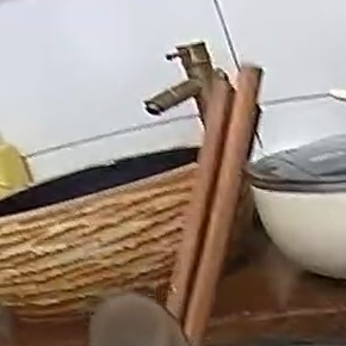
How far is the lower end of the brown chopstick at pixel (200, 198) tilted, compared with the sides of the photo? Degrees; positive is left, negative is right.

12

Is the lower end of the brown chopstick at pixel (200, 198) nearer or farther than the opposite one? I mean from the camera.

Nearer

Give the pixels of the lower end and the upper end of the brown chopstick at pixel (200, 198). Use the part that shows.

(173, 320) and (224, 77)

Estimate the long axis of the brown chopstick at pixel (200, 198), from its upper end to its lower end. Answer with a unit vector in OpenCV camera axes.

x=-0.22, y=0.96, z=-0.19

